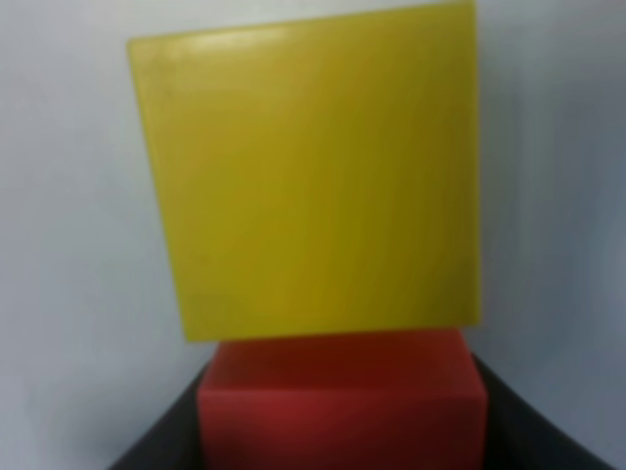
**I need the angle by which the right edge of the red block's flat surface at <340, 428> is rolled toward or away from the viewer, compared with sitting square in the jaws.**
Toward the viewer by 5 degrees

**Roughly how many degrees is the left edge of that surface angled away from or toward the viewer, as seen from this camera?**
Away from the viewer by 1 degree

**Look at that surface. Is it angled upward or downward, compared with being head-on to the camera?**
Downward

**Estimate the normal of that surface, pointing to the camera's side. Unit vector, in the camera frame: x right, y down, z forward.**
[-0.05, 0.33, -0.94]

